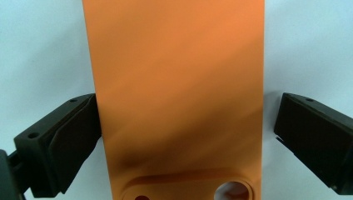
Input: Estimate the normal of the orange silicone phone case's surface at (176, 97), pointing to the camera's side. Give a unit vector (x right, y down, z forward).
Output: (0.01, 0.22, -0.97)
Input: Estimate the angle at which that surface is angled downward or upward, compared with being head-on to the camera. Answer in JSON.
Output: {"direction": "down", "degrees": 12}
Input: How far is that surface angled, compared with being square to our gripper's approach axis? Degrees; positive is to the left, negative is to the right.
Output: -1
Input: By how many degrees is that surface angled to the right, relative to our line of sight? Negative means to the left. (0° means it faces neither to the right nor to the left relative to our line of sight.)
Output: 0
